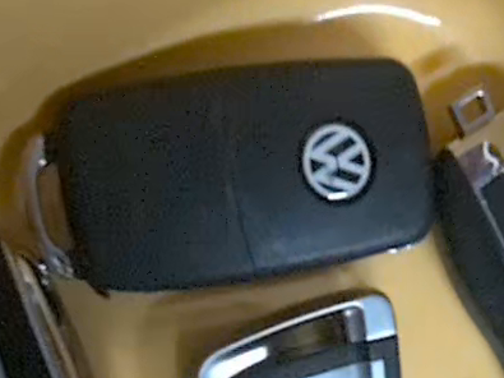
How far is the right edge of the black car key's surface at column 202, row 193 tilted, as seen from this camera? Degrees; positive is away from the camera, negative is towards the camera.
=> 1
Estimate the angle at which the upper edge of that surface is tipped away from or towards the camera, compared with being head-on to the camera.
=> away by 4 degrees
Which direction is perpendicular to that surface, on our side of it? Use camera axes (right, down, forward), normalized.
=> [0.07, -0.07, -0.99]
